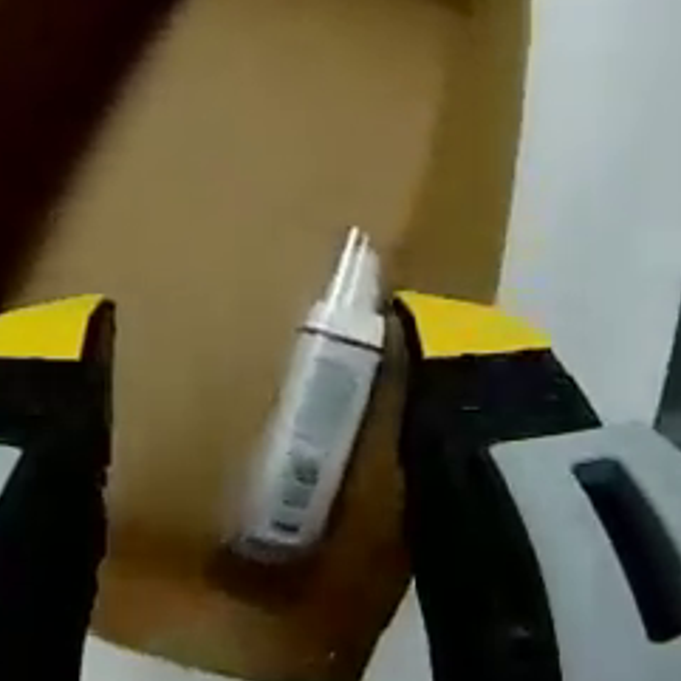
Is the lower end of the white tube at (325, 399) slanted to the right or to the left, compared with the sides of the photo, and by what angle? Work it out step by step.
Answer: Ends: lower (272, 563); upper (370, 230)
Result: 16° to the left.
